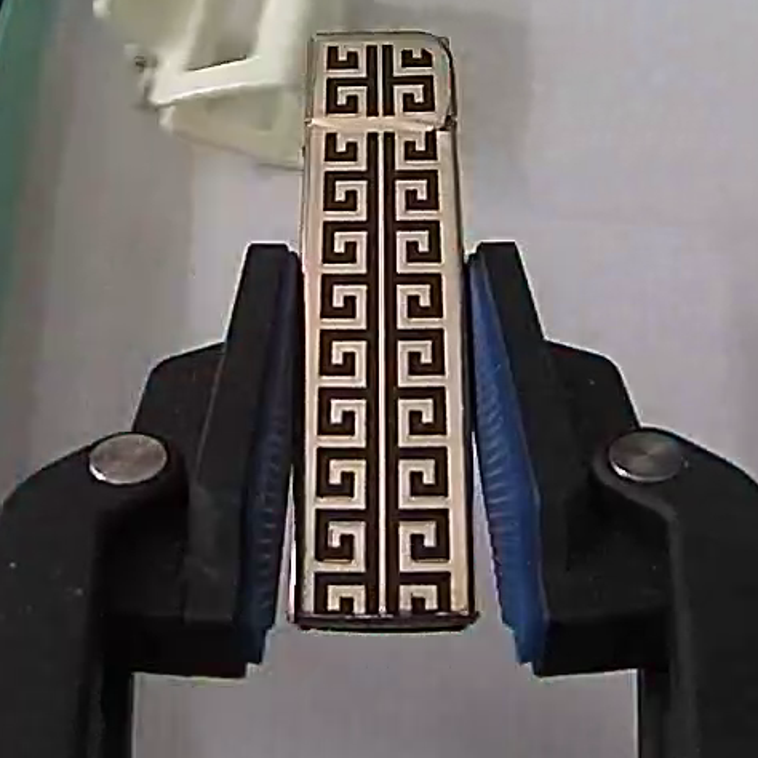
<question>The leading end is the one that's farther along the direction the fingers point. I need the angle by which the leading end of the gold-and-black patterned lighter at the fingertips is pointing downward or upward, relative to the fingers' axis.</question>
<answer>33° up</answer>
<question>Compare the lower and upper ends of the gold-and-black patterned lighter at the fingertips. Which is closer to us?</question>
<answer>lower</answer>
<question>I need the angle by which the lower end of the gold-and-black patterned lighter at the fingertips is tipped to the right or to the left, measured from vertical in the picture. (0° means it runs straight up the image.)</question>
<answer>1° right</answer>
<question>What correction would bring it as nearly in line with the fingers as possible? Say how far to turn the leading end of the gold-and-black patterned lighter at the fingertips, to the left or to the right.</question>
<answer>0°</answer>
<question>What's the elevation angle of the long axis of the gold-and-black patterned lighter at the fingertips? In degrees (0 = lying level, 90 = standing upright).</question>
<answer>4°</answer>
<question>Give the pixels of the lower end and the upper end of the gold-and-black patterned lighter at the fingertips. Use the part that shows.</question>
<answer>(390,632) and (381,33)</answer>
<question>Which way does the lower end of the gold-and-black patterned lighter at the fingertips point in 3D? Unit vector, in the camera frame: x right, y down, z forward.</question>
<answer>x=0.01, y=0.93, z=-0.37</answer>
